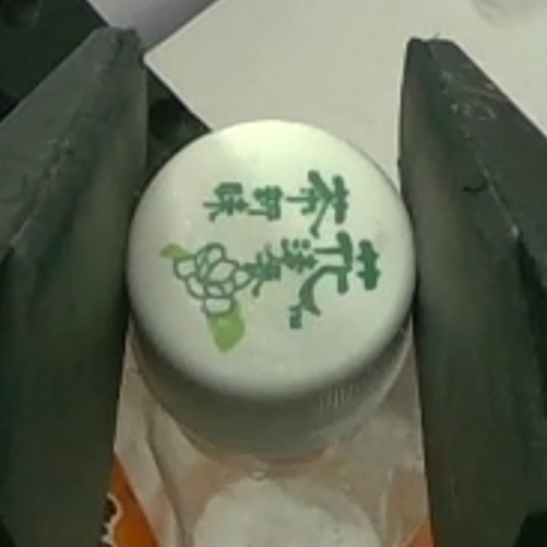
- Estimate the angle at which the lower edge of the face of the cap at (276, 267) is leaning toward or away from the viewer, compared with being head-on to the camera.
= 20° toward.
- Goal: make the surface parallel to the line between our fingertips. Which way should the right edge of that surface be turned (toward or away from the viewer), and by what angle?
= Turn it 3° away from the viewer.
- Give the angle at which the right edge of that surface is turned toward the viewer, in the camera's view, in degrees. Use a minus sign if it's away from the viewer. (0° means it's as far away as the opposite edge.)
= 4
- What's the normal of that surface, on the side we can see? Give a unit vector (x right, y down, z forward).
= x=-0.06, y=-0.34, z=-0.94
